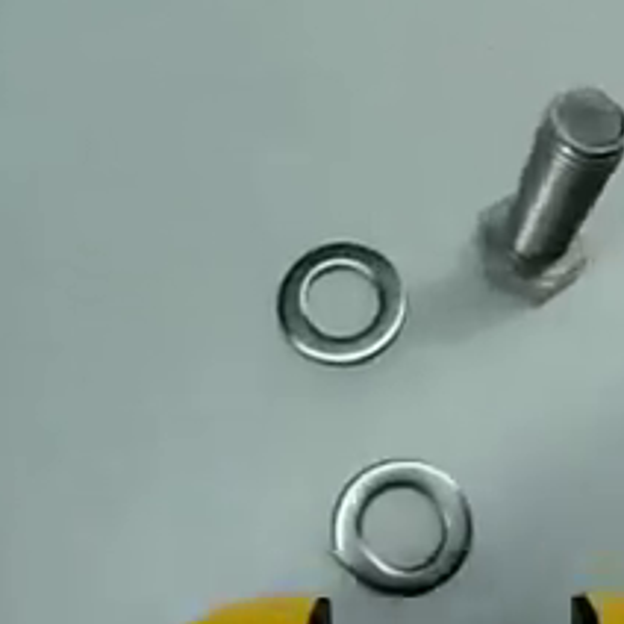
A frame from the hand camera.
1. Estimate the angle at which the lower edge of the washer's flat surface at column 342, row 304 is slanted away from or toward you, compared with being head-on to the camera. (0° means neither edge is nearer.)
20 degrees toward
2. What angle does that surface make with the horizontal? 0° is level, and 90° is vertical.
1 degree
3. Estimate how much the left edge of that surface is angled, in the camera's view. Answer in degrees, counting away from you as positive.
3
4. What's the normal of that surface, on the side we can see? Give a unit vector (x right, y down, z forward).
[-0.10, -0.33, -0.94]
